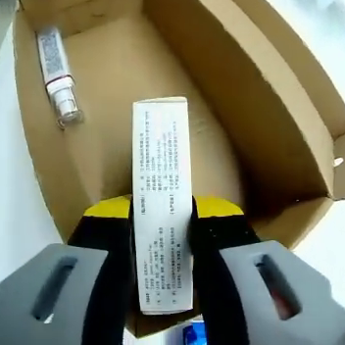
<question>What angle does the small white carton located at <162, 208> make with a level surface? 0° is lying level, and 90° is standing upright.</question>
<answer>4 degrees</answer>
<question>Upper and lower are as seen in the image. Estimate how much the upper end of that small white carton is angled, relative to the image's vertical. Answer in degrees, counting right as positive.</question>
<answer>-2</answer>
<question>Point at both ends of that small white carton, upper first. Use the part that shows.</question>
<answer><159, 97> and <165, 315></answer>
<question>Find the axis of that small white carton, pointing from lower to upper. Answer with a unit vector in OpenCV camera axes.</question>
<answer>(-0.03, -1.00, 0.03)</answer>
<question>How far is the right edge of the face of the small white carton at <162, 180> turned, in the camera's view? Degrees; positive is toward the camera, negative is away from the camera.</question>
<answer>-3</answer>
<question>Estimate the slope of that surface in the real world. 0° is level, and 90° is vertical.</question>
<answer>6 degrees</answer>
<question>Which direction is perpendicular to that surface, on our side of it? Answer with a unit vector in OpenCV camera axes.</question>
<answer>(0.10, -0.01, -0.99)</answer>
